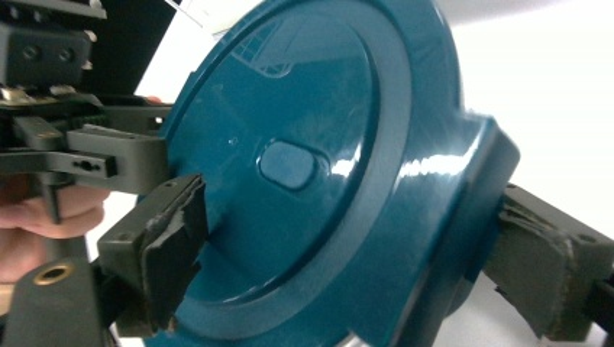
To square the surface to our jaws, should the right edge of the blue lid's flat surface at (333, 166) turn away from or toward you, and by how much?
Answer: Turn it 38 degrees away from me.
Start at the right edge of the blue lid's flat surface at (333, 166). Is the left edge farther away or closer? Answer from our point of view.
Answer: Farther away.
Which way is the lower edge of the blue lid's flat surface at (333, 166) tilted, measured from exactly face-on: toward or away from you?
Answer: Toward.
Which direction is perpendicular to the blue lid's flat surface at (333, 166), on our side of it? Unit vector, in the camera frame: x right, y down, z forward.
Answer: [-0.61, -0.37, -0.70]
